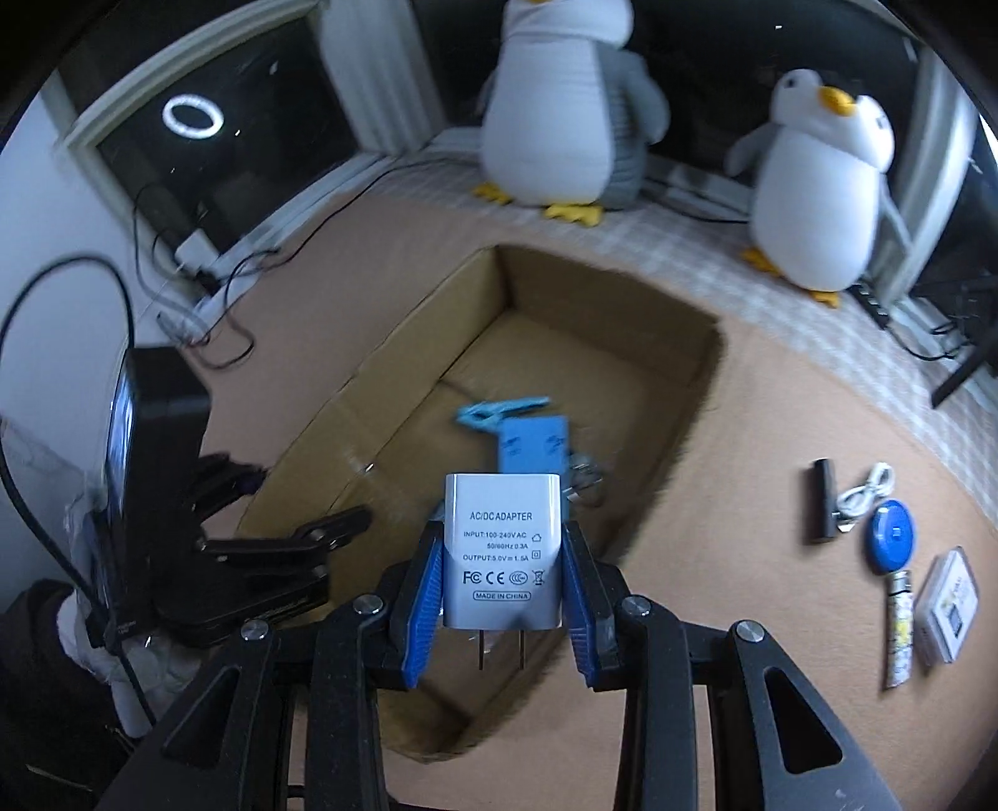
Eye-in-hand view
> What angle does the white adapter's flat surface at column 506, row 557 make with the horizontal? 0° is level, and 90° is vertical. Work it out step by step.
Normal (right, down, forward): x=0.00, y=-0.31, z=-0.95
Up: x=-0.18, y=-0.50, z=-0.85
Result: 16°
